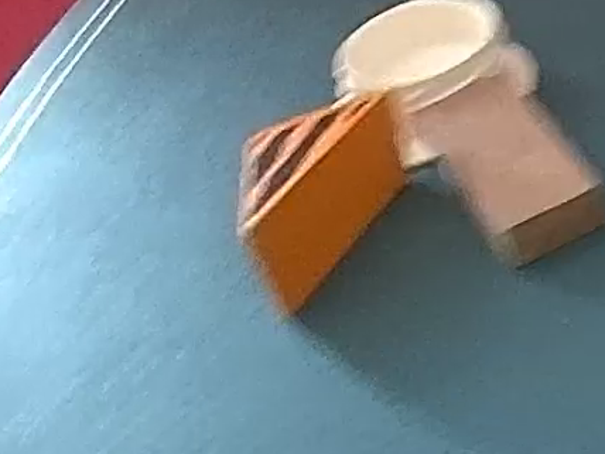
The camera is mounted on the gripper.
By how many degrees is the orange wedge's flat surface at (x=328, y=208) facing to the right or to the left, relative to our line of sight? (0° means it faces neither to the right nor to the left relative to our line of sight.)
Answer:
to the right by 45°
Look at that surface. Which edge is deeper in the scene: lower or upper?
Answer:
the lower edge
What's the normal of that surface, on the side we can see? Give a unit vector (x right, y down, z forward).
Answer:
x=0.67, y=0.25, z=-0.70
